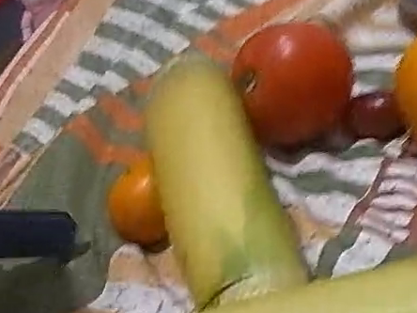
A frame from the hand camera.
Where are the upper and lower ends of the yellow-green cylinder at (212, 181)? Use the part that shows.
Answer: (181, 55) and (253, 305)
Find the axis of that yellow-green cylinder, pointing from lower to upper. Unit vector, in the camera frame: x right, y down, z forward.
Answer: (-0.21, -0.66, 0.72)
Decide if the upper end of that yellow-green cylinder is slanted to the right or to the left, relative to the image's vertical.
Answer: To the left.
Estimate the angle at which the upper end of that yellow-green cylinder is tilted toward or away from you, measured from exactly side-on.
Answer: 46° away from me.
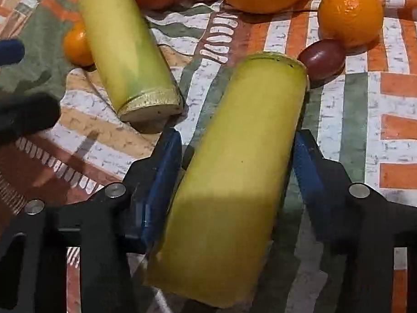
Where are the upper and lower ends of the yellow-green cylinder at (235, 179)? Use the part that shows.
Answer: (276, 52) and (189, 302)
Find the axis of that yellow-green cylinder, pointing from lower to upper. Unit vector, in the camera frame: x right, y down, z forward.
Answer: (0.35, -0.83, 0.43)
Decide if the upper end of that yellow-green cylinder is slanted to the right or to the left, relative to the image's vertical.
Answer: To the right.
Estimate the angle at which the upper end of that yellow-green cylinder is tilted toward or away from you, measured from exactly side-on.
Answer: 29° away from me.
